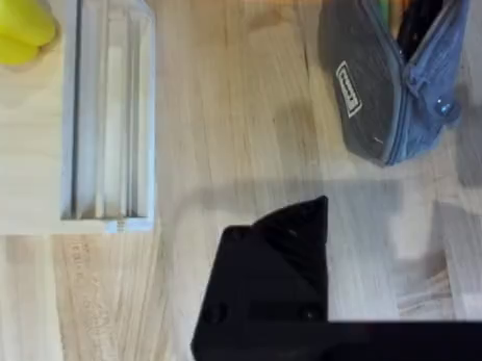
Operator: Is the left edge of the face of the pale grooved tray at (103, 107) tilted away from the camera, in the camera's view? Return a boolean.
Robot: false
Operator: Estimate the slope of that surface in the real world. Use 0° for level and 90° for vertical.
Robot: 59 deg
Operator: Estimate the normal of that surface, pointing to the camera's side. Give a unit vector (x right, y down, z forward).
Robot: [0.71, -0.01, -0.70]
